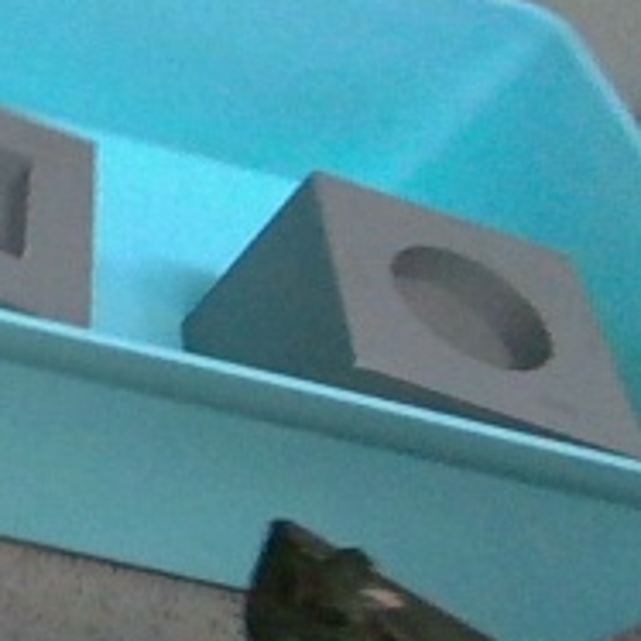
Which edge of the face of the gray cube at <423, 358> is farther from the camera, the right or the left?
the right edge
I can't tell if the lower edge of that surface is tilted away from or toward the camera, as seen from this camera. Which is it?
toward the camera
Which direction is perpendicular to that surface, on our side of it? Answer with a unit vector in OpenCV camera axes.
x=0.54, y=-0.67, z=-0.51
